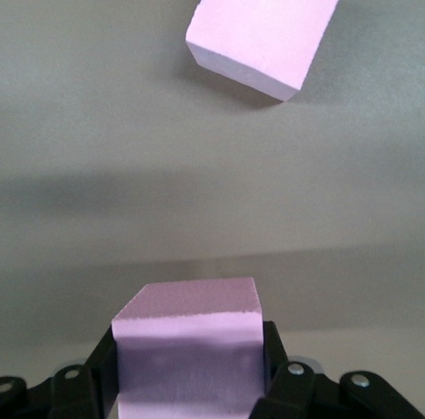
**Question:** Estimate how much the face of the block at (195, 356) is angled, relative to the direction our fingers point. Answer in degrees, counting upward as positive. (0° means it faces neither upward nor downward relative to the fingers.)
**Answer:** 3

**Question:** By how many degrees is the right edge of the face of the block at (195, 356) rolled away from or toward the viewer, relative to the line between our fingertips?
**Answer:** 4 degrees toward the viewer

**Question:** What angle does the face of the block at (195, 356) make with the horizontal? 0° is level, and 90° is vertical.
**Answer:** 8 degrees

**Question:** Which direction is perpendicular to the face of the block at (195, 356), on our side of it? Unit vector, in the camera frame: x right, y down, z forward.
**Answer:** (-0.06, 0.06, -1.00)

